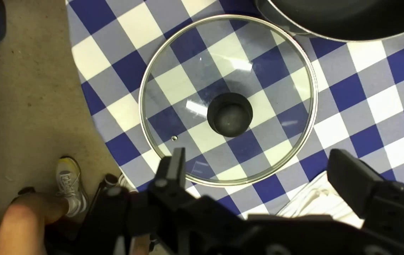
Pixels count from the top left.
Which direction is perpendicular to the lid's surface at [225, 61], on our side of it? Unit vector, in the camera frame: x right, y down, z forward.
x=0.00, y=0.35, z=-0.94

